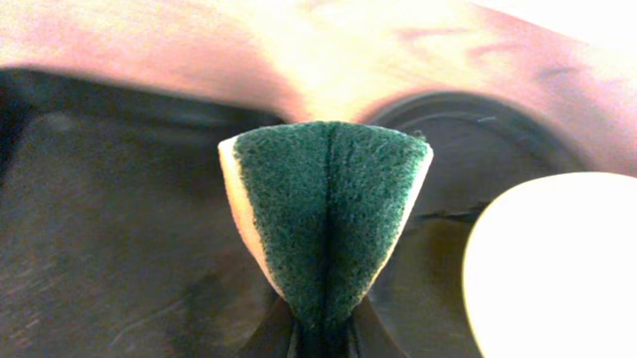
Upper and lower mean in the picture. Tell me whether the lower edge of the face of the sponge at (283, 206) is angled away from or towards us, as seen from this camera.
Towards.

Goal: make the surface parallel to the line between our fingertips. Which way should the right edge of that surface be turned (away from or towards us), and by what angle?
Turn it away from us by 2°.

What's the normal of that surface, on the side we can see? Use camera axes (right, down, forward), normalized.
x=-0.04, y=-0.37, z=-0.93

